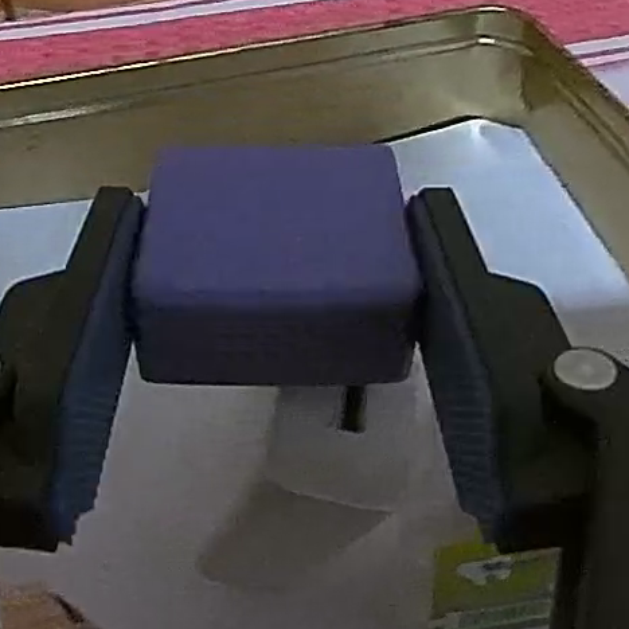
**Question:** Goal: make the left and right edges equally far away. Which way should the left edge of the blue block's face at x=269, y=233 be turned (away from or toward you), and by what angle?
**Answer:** turn it toward me by 4 deg

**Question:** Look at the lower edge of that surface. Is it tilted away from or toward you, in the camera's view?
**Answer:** toward me

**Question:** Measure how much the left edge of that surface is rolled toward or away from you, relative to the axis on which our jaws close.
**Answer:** away from me by 3 deg

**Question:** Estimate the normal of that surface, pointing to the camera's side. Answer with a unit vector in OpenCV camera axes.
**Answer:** [-0.01, -0.51, -0.86]

